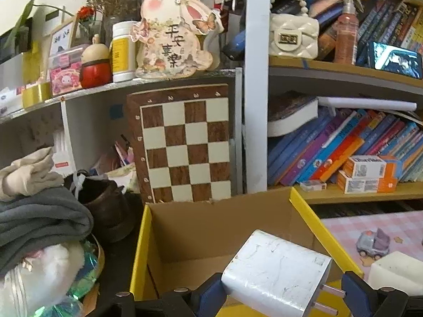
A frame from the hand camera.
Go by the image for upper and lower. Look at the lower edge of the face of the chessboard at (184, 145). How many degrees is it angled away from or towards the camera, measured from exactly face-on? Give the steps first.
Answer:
Normal (right, down, forward): [0.00, 0.31, -0.95]
Result: Away by 15°.
